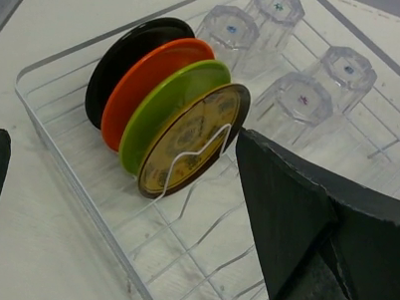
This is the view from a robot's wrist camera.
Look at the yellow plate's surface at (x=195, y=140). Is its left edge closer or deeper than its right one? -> closer
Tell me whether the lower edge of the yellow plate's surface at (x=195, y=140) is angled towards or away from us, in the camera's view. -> away
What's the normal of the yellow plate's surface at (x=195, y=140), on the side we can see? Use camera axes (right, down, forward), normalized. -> x=0.65, y=0.64, z=-0.40
